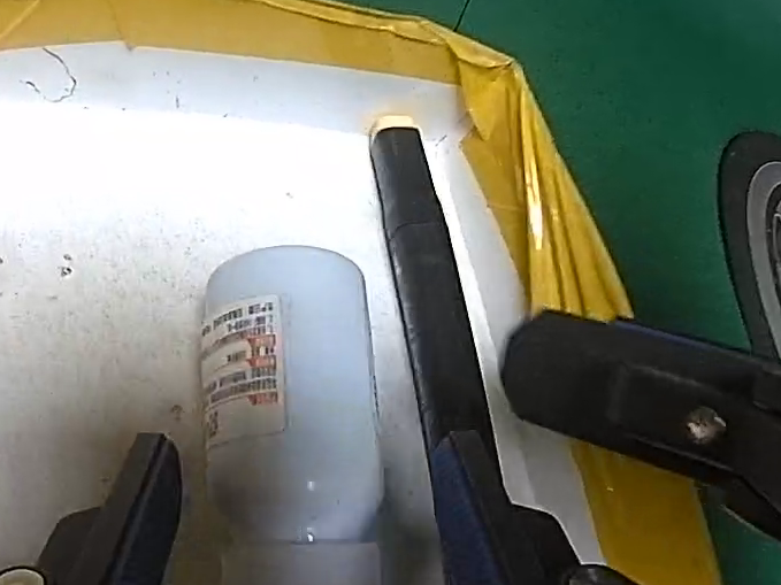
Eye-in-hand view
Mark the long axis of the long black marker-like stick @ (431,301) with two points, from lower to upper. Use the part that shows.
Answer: (471,476) and (387,127)
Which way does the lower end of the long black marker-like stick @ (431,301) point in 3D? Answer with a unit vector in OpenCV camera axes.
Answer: (0.20, 0.90, -0.39)
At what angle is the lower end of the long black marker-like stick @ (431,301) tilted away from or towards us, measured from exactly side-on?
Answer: 23° towards us
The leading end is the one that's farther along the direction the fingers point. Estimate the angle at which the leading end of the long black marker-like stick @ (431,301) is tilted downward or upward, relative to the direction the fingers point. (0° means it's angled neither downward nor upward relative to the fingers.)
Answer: 48° upward
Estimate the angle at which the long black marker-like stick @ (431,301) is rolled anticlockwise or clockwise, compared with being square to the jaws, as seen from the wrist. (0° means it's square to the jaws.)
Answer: 11° anticlockwise
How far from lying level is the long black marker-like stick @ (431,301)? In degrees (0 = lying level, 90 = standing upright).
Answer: 2°
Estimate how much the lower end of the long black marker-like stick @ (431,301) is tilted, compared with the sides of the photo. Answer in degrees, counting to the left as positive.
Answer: -14
